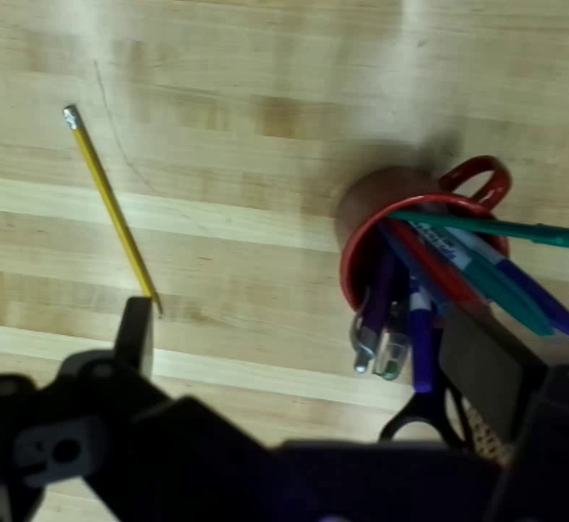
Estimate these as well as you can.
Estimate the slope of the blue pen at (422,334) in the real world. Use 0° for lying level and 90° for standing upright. 50°
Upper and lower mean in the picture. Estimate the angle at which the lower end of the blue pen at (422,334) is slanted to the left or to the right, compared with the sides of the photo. to the right by 4°
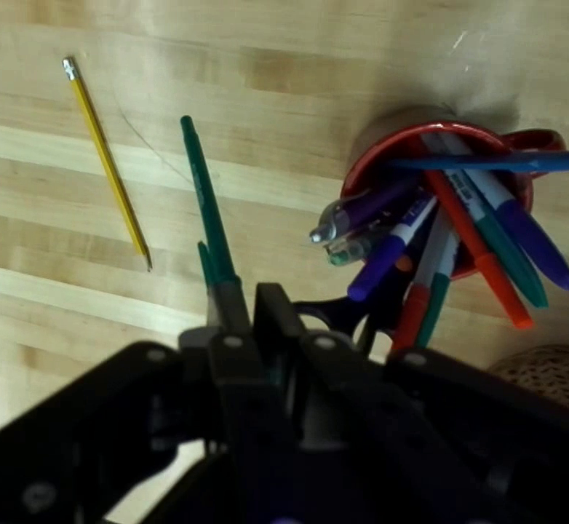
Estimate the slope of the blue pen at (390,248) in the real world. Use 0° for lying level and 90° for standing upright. 54°
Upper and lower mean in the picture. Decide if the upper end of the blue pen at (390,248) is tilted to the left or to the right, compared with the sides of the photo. to the right
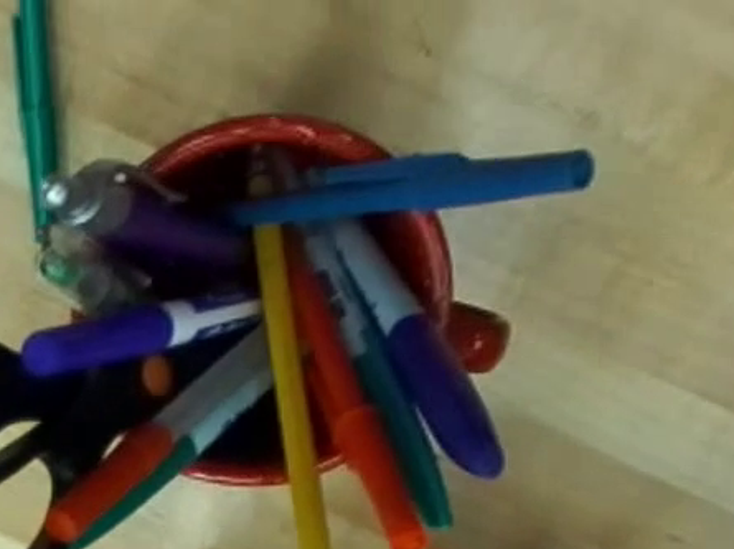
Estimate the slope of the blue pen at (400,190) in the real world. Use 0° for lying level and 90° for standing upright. 8°
